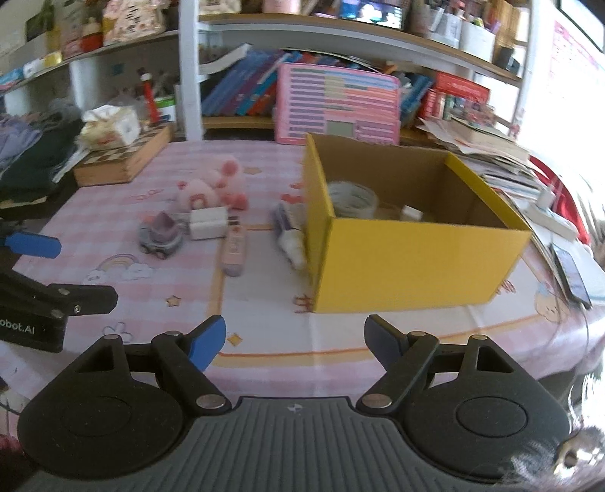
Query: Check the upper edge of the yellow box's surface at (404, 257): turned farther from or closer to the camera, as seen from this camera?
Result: Closer.
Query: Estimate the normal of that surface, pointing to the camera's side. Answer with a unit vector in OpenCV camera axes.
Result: x=0.07, y=0.65, z=-0.76
